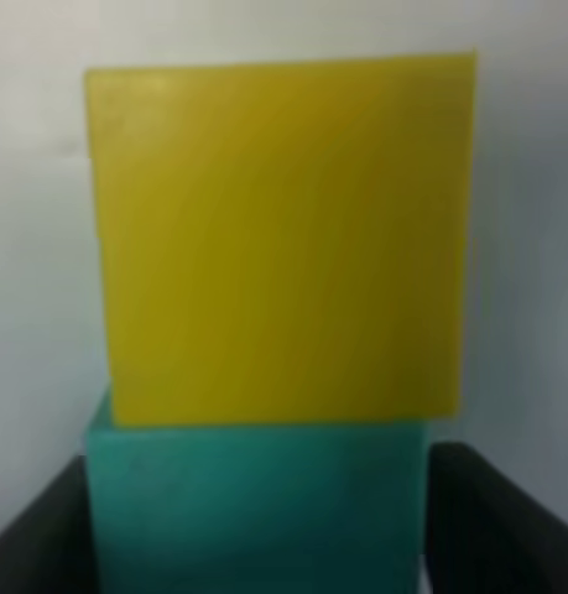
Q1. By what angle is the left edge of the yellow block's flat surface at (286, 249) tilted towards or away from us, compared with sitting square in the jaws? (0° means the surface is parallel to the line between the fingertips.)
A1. Away by 2 deg.

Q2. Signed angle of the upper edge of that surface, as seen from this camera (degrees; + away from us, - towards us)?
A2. -14

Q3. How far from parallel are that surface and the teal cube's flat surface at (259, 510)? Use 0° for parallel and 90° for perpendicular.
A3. 2 deg.

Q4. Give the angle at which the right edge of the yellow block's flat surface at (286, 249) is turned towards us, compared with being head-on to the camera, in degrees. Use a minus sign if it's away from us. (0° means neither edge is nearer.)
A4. -4

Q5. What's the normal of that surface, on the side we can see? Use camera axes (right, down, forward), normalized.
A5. [0.06, 0.30, -0.95]

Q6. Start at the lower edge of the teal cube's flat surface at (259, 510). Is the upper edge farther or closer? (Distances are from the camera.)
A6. Closer.

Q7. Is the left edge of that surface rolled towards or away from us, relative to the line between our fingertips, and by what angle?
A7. Away by 2 deg.

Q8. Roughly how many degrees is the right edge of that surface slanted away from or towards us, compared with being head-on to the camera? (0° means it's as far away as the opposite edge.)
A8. Away by 1 deg.

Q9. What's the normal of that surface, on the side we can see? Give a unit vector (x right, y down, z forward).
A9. [0.05, 0.33, -0.94]

